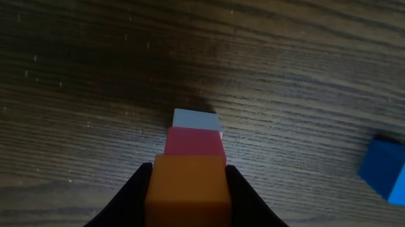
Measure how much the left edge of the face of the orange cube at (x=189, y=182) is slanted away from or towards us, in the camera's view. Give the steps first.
Normal (right, down, forward): (0.08, -0.88, -0.46)
Result: Towards by 5°.
